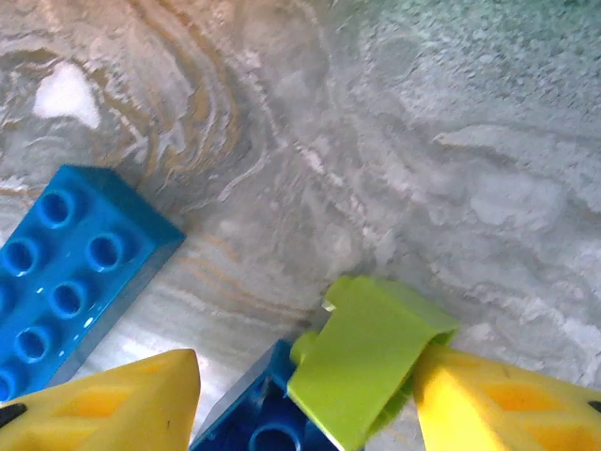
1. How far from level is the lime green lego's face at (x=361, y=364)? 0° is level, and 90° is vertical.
20°.
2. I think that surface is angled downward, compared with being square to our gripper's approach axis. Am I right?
No.
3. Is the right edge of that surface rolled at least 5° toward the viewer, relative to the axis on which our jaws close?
Yes.
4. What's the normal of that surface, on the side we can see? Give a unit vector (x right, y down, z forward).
(-0.28, -0.20, -0.94)
